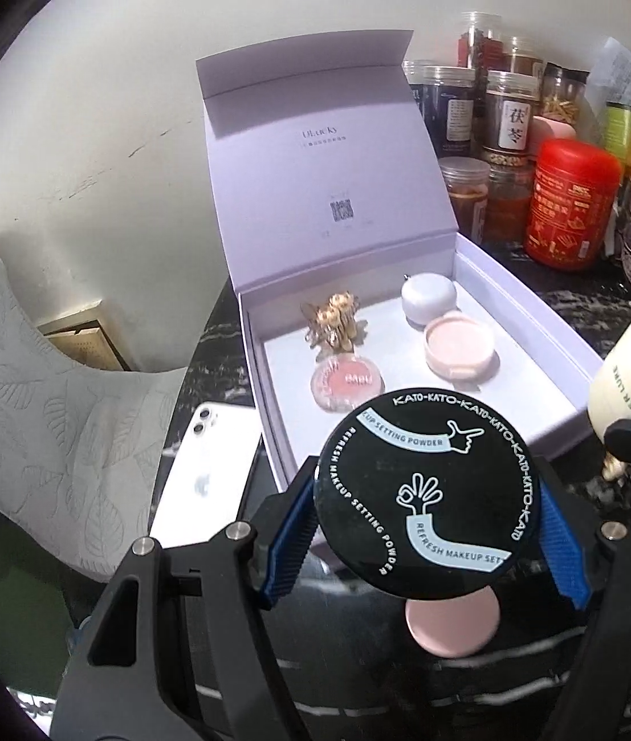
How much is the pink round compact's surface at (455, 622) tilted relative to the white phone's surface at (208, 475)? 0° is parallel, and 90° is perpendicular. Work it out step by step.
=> Normal (right, down, forward): x=-0.21, y=-0.62, z=-0.75
Other normal: x=-0.18, y=-0.64, z=-0.74
Result: 2°
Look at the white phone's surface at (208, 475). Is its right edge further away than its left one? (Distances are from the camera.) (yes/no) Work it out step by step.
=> Normal (right, down, forward): x=-0.18, y=-0.64, z=-0.74
Result: no
